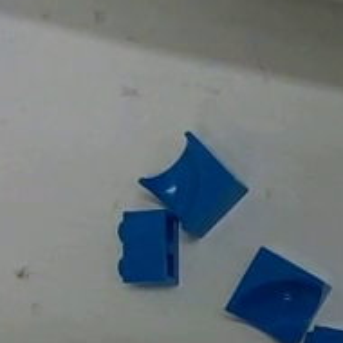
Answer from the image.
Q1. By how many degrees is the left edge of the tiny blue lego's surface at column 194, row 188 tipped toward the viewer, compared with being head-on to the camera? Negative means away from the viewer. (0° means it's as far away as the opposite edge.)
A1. -22

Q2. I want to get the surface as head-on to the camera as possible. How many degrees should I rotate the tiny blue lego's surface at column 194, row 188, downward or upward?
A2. Turn it 18 degrees down

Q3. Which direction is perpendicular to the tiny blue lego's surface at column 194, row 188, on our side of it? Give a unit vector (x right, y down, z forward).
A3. (-0.39, -0.31, -0.87)

